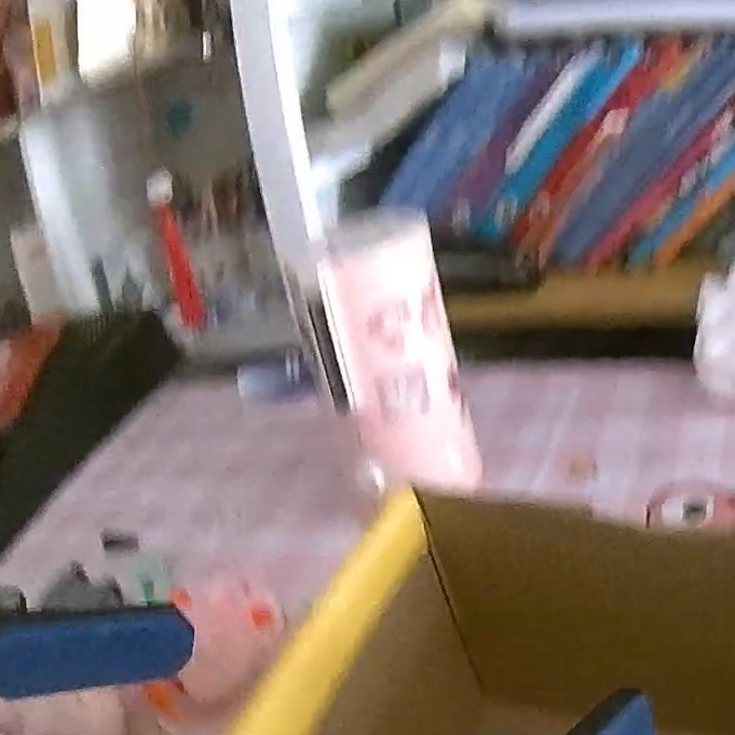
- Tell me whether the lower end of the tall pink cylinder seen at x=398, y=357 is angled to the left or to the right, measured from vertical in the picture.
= right
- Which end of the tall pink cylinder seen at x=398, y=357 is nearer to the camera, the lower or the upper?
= upper
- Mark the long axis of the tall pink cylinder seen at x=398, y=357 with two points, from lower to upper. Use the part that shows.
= x=440, y=499 and x=364, y=213
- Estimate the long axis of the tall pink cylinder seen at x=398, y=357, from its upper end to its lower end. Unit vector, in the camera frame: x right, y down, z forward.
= [0.29, 0.88, 0.37]
